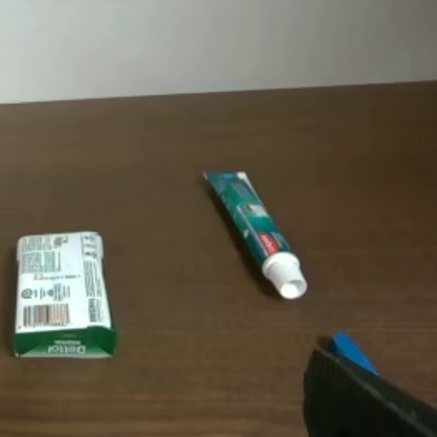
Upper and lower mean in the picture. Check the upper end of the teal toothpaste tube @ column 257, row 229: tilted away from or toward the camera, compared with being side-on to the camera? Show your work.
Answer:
Ends: upper column 217, row 166; lower column 299, row 296
Axis, lower to upper (right, down, forward): (-0.27, -0.54, 0.79)
Result: away from the camera
